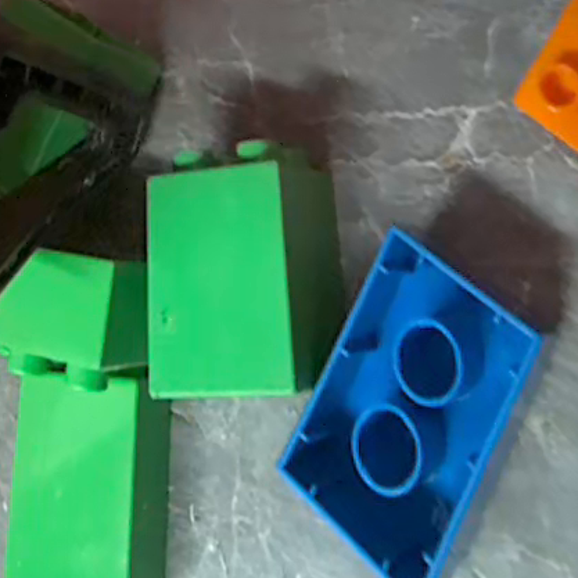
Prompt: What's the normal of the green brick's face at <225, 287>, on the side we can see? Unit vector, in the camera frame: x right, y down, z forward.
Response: (-0.39, 0.00, -0.92)

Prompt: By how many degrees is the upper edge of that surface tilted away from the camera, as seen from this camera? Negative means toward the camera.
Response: 1

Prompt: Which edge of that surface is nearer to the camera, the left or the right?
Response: the right edge

